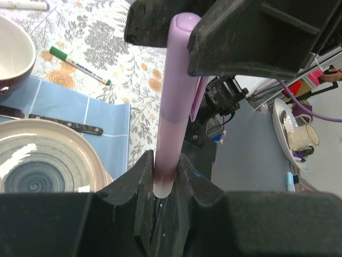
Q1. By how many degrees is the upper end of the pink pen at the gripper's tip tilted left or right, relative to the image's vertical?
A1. 7° right

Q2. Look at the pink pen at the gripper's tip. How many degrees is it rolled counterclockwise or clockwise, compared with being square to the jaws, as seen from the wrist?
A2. 4° clockwise

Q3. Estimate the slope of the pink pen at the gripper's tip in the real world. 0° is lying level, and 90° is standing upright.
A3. 57°

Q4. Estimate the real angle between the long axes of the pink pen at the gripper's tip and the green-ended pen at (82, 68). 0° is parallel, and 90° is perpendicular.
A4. 56°

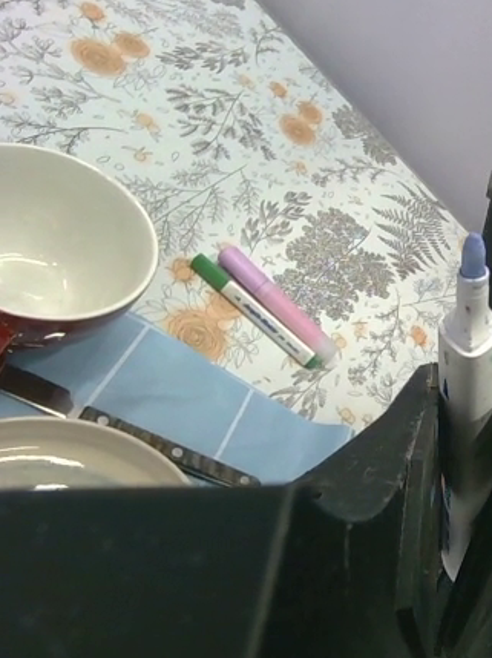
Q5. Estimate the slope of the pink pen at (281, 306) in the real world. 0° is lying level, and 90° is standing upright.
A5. 4°

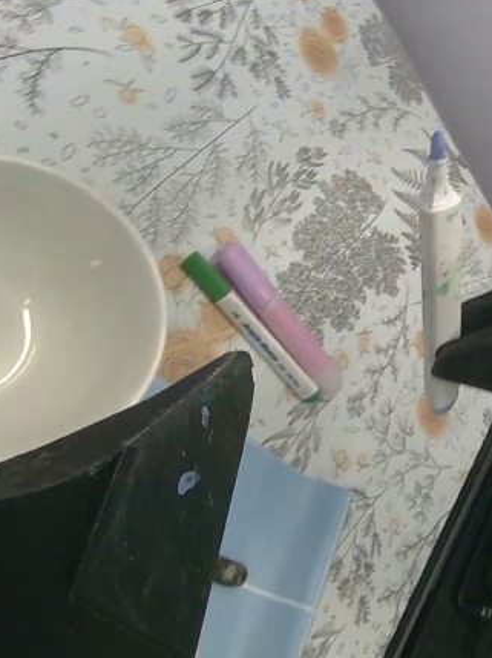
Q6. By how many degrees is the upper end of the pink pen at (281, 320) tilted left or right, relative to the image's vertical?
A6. 39° left

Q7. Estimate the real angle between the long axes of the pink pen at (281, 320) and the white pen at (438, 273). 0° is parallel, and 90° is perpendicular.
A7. 32°

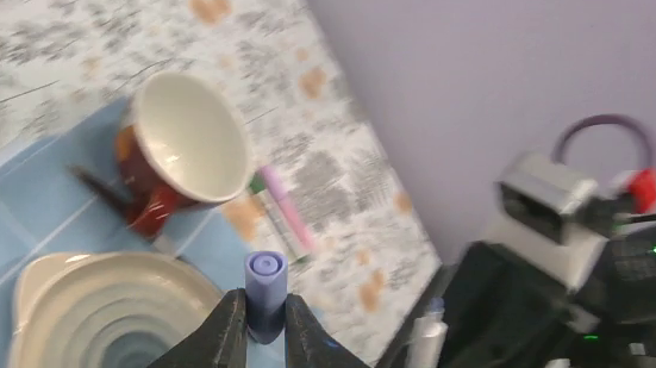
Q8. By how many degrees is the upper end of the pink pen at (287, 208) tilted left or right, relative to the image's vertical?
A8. 30° left

